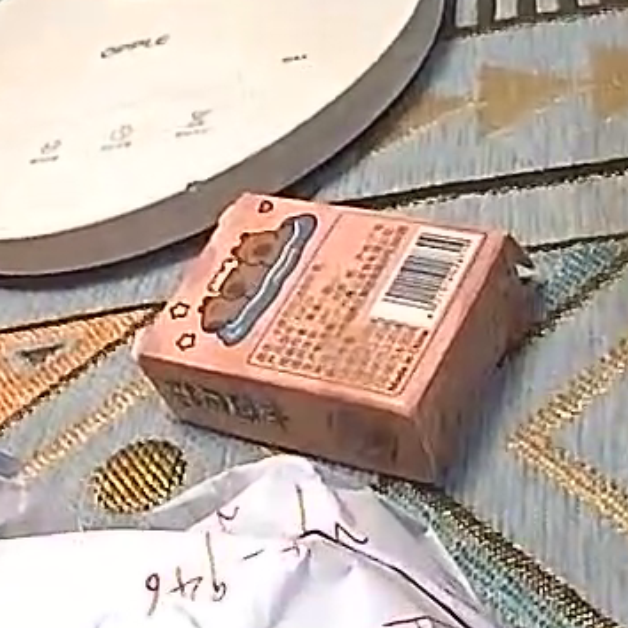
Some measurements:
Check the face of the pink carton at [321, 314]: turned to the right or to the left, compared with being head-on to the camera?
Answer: Left
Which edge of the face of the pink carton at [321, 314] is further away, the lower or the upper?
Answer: Upper
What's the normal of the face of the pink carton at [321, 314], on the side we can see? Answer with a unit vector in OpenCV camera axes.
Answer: (-0.31, -0.65, -0.70)
